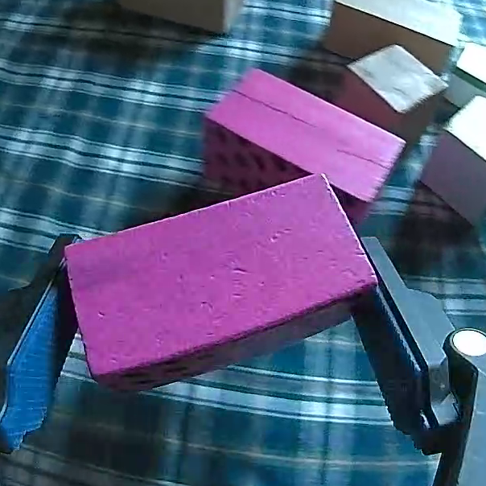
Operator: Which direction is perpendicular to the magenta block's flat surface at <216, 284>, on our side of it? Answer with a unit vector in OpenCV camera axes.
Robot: [0.02, -0.44, -0.90]
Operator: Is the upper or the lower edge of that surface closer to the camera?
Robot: The lower edge
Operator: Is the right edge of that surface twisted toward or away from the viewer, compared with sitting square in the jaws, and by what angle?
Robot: Toward the viewer by 3°
